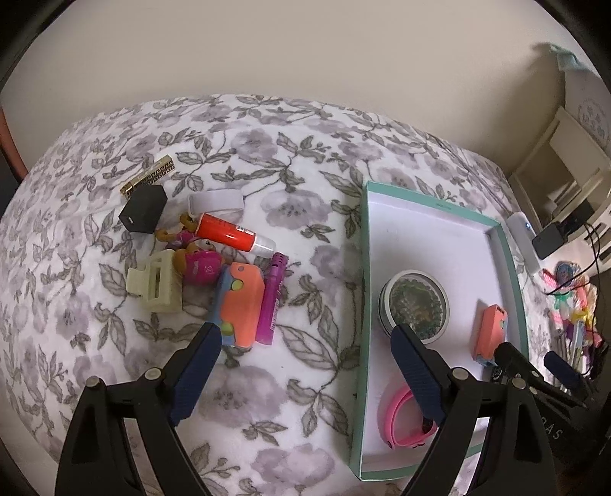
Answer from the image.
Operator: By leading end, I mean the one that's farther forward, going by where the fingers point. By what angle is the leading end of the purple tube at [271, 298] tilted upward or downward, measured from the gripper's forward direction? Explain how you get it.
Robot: Ends: upper [280, 252]; lower [262, 344]
Axis, lower to upper (right, down, forward): [0.14, -0.85, 0.50]
Fingers: [-0.01, -0.21, 0.98]
Result: Up by 48°.
